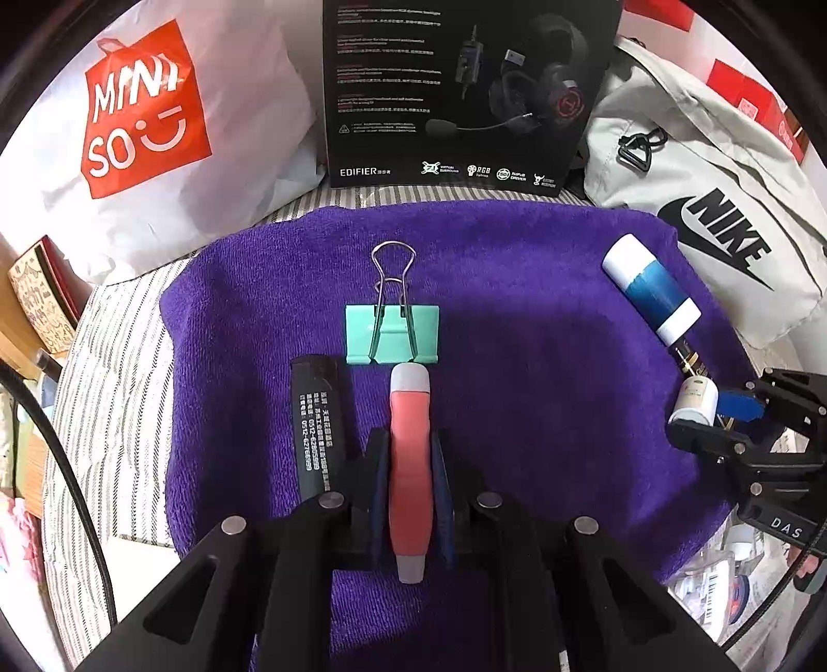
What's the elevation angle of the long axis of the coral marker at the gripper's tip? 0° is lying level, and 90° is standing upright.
1°
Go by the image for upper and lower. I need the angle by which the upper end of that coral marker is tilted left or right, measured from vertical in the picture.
0°
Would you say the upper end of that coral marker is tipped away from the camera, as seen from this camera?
yep
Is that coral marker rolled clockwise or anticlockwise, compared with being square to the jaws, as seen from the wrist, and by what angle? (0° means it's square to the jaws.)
0°
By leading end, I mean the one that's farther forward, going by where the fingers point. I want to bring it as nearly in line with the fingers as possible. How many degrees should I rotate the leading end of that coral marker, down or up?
turn it down by 46°
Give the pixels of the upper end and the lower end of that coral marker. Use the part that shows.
(x=410, y=363) and (x=410, y=584)
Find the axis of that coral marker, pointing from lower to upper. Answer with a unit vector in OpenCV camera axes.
(-0.01, -0.84, 0.54)
